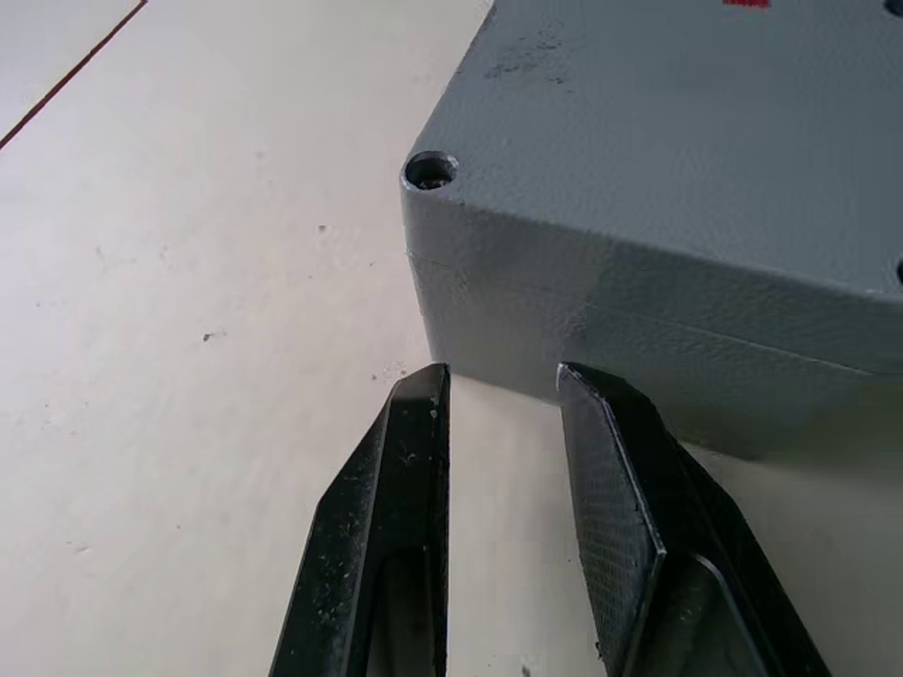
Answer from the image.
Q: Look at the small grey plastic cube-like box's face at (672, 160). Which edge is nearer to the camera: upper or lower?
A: the lower edge
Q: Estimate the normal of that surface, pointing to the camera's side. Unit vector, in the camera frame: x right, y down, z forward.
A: [-0.06, -0.53, -0.85]
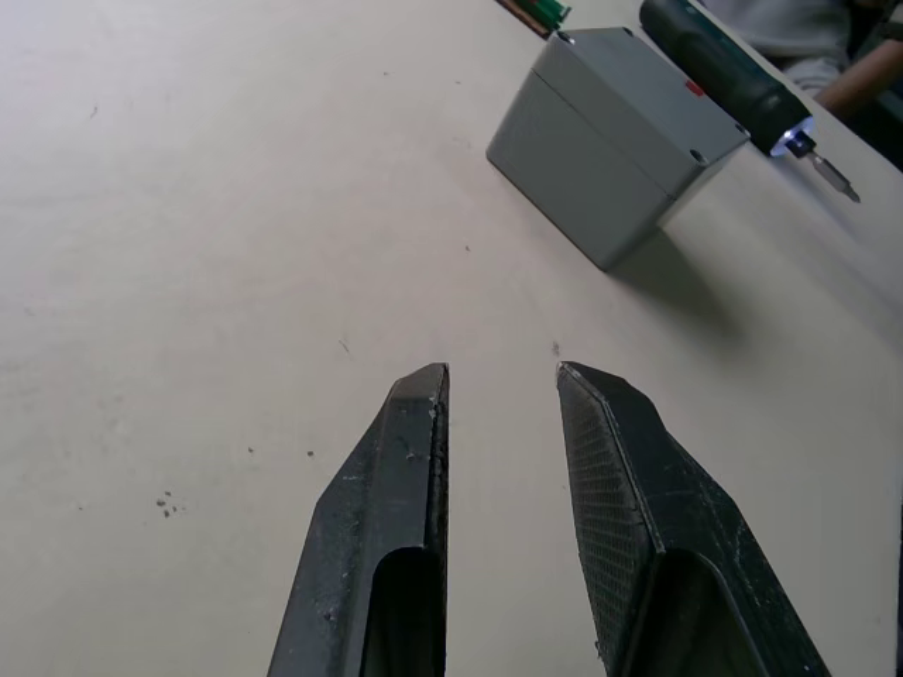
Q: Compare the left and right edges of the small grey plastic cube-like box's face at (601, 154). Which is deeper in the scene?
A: the left edge
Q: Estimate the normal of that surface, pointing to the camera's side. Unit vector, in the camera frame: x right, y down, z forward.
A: [-0.61, 0.43, -0.67]
